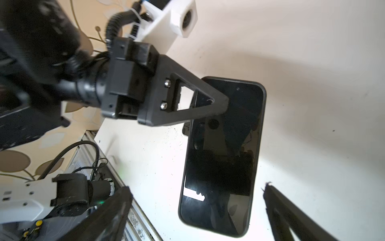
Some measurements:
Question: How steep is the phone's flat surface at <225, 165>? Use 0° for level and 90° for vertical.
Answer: 23 deg

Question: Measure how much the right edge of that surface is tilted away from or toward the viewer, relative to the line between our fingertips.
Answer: 10 deg toward

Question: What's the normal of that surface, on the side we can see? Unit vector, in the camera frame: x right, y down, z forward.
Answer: (-0.19, -0.03, -0.98)

